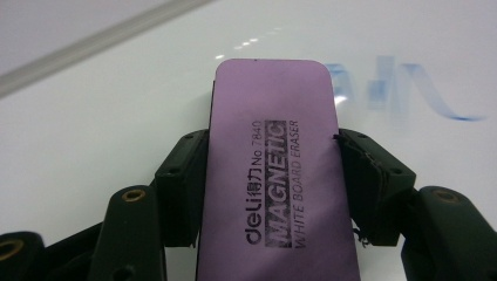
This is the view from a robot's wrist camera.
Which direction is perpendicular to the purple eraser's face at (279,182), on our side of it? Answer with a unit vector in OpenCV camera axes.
[0.00, -0.42, -0.91]
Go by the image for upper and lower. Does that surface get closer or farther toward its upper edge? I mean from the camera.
Farther
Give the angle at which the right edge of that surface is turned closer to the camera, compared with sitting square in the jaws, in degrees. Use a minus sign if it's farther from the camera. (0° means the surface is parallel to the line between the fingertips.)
0
